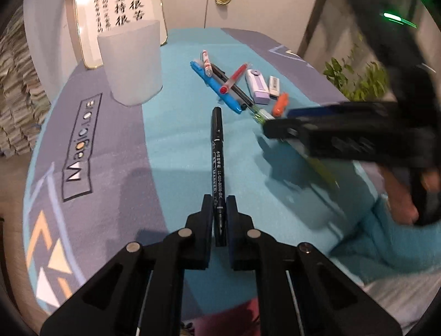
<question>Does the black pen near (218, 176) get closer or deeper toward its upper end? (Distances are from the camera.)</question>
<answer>deeper</answer>
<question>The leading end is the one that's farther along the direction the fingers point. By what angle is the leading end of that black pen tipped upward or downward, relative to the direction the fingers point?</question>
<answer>up by 41°</answer>
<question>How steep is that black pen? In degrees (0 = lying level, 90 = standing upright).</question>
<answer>0°</answer>
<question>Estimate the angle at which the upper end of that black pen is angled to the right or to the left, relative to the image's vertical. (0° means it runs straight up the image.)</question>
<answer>left by 2°</answer>
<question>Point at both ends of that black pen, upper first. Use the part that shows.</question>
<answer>(216, 106) and (220, 246)</answer>
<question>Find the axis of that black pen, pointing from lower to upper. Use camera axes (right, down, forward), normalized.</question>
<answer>[-0.03, -0.86, 0.50]</answer>
